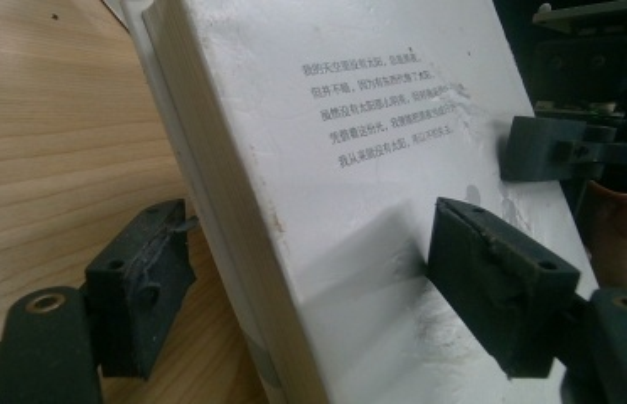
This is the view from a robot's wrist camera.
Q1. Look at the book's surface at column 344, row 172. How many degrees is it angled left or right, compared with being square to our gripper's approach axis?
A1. 35° right

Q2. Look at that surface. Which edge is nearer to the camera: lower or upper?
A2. Lower

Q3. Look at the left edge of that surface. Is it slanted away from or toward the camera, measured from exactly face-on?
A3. Toward

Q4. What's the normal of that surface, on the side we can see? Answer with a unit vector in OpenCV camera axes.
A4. [0.62, -0.17, -0.76]

